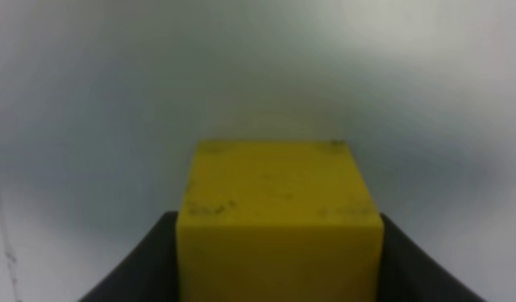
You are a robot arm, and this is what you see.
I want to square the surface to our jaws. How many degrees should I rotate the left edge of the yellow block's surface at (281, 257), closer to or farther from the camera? Turn it 3 deg farther from the camera
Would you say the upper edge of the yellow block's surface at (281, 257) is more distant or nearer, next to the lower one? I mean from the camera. Nearer
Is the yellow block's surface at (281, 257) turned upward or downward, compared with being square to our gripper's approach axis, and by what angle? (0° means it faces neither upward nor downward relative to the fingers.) 6 deg upward
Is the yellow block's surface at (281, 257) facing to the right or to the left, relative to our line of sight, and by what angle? 7 deg to the right
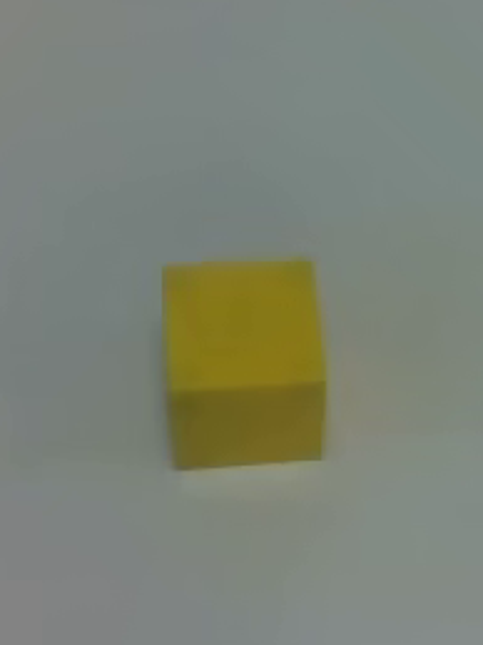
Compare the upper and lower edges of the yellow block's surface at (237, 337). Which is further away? The upper edge
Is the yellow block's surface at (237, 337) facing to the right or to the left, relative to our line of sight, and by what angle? 2 deg to the left
